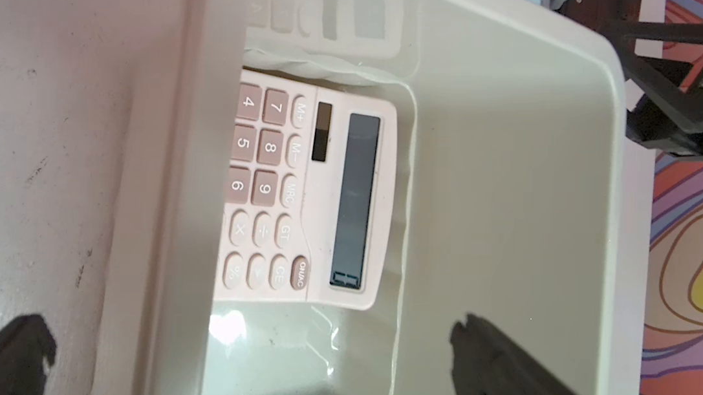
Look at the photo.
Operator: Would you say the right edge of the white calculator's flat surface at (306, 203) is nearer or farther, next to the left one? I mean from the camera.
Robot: farther
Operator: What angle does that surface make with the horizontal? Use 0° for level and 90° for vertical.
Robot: 3 degrees
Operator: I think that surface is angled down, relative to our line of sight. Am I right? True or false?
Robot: true
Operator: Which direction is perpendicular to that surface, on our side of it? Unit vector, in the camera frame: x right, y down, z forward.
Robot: [0.66, 0.19, -0.73]
